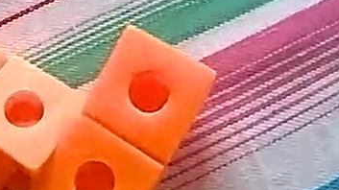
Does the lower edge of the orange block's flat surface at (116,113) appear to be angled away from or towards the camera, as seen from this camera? Towards the camera.
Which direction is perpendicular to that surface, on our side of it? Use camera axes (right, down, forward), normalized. x=0.08, y=-0.19, z=-0.98
